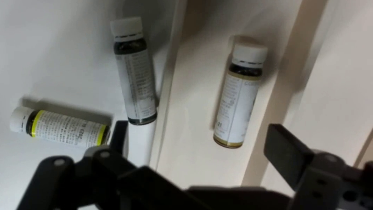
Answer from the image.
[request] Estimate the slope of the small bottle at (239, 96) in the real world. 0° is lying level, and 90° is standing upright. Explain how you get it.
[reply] Ends: upper (253, 43); lower (226, 147)
Axis, lower to upper (right, down, forward): x=0.16, y=-0.92, z=-0.37
Up: x=0.06, y=0.39, z=-0.92
Result: 1°
